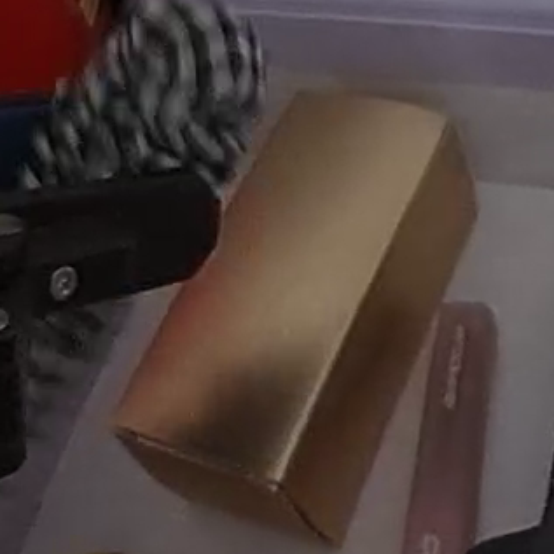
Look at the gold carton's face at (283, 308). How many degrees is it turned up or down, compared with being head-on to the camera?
35° up
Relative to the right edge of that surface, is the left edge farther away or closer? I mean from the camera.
farther away
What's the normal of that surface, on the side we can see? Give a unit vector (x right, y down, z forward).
(-0.30, -0.58, -0.76)
